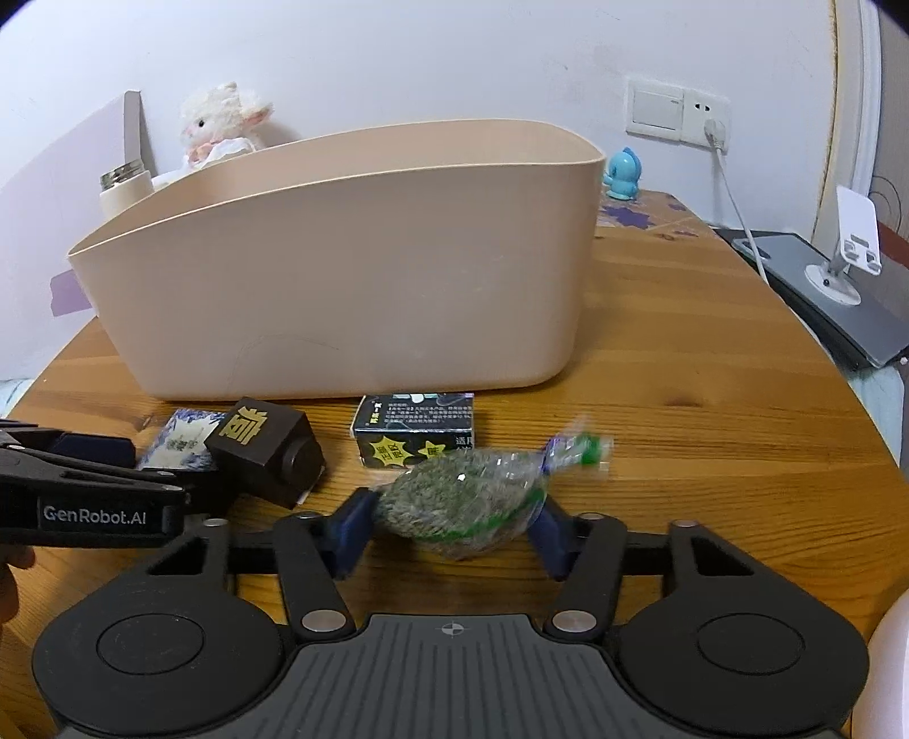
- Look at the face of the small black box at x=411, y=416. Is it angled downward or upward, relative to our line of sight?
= upward
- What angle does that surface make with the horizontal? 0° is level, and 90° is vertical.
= 1 deg
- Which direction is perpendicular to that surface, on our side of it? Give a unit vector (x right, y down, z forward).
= x=-0.06, y=-0.79, z=-0.61
